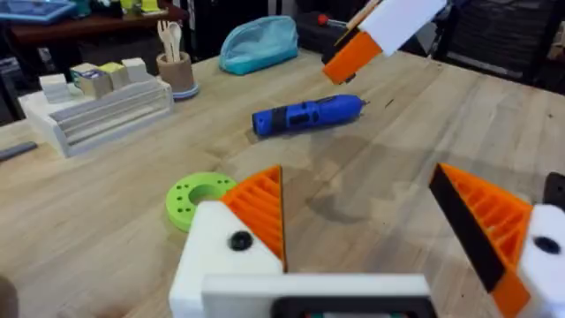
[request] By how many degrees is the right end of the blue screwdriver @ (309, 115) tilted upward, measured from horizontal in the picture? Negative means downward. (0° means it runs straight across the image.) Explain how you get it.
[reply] Ends: right (367, 104); left (252, 125)
Result: 10
